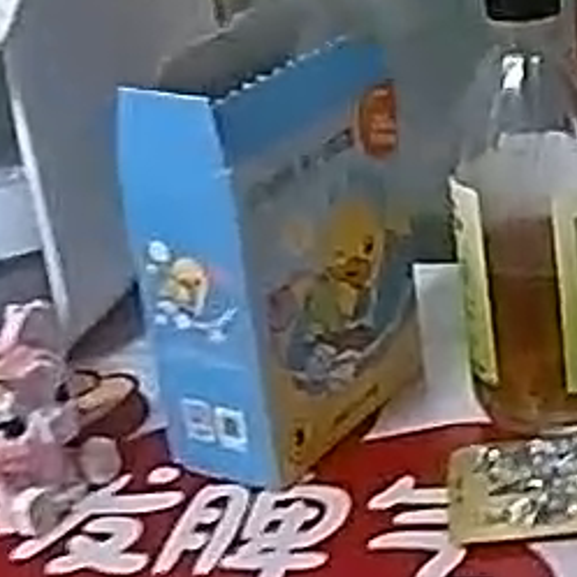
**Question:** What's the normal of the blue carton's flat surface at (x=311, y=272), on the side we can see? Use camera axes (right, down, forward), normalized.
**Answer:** [0.80, 0.13, -0.59]

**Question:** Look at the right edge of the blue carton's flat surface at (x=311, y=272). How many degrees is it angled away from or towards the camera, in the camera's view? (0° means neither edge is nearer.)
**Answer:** 55° away

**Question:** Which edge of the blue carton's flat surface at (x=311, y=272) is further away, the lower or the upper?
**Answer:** lower

